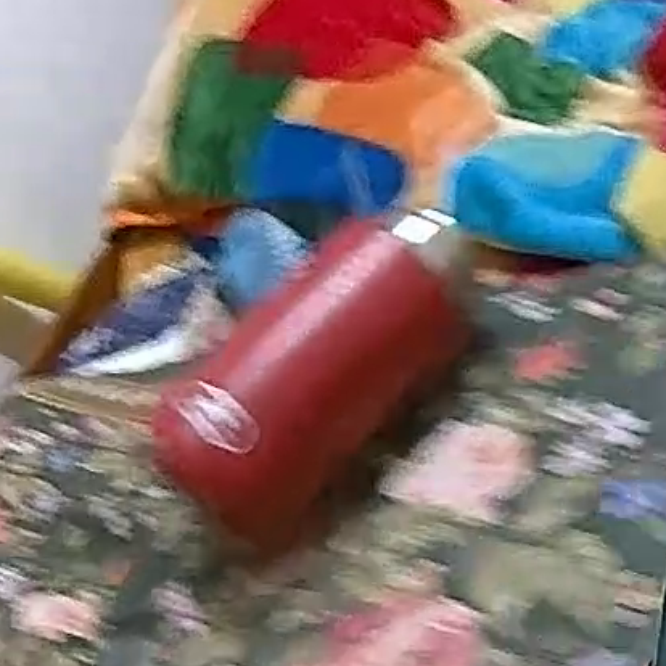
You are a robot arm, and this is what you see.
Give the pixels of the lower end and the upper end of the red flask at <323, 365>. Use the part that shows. <194, 508> and <462, 232>
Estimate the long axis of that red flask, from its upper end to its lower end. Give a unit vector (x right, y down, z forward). [-0.71, 0.64, -0.31]
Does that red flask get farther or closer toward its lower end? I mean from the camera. closer
